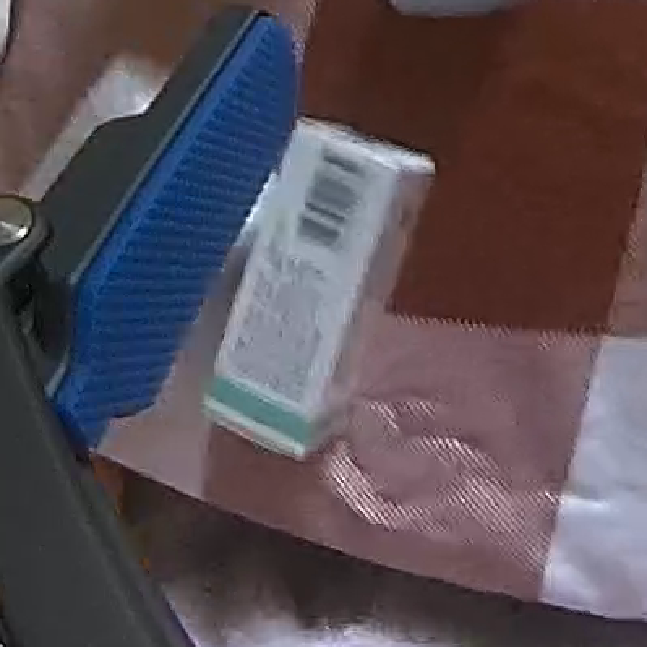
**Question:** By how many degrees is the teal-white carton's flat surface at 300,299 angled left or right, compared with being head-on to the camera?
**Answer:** 21 deg left

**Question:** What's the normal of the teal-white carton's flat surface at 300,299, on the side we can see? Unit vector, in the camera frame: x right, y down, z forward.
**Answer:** x=-0.33, y=0.15, z=-0.93

